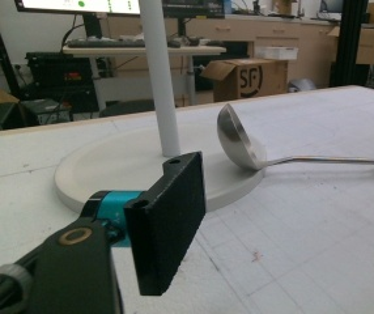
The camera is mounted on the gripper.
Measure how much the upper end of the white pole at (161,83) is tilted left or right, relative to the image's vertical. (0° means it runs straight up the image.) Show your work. Ends: upper (150,0); lower (171,157)
Result: Left by 8 degrees.
